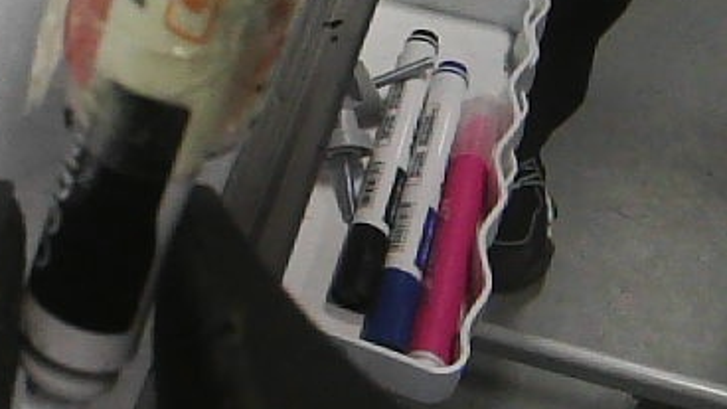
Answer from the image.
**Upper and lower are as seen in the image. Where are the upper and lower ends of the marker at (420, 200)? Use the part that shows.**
(454, 61) and (385, 346)

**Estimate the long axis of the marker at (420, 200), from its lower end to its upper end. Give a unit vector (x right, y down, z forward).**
(0.25, -0.78, 0.58)

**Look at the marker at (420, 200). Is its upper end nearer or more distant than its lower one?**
more distant

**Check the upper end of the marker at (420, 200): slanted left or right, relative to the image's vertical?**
right

